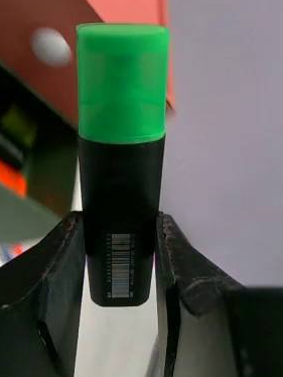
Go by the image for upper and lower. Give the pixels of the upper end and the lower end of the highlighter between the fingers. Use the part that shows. (120, 23) and (120, 306)
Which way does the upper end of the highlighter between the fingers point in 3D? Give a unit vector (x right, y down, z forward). (0.02, -0.86, -0.51)
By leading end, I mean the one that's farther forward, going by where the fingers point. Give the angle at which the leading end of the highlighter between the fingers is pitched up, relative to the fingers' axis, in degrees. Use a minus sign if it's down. 69
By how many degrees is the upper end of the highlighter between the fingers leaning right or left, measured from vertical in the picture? 0°
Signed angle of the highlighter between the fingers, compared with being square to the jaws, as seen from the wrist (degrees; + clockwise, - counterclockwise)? 1
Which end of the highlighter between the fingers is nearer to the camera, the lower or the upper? the upper end
